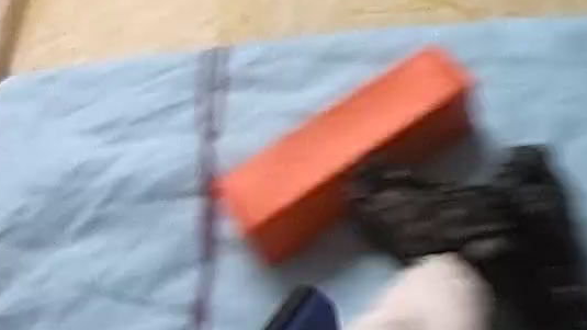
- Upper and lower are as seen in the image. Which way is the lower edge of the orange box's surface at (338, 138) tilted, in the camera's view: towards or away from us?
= Towards.
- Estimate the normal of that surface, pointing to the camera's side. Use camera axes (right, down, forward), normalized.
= x=-0.24, y=-0.55, z=-0.80
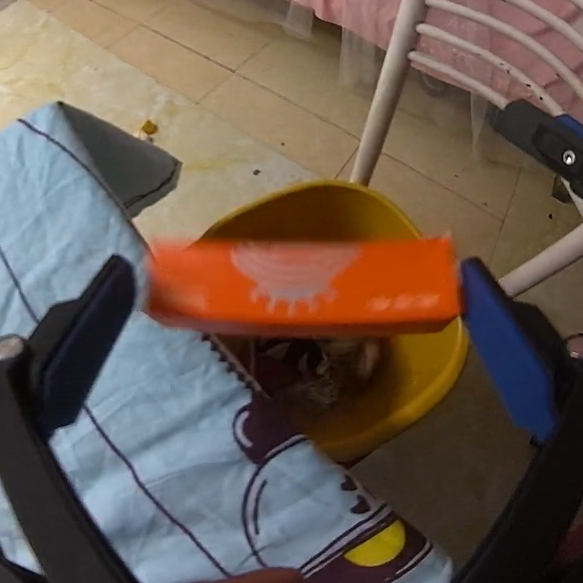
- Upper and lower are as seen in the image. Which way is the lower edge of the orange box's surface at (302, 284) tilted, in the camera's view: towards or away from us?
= Towards.
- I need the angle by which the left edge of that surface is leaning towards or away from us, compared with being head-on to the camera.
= 3 degrees towards.
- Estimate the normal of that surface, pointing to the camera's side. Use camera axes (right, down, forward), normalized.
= x=0.03, y=-0.26, z=-0.97
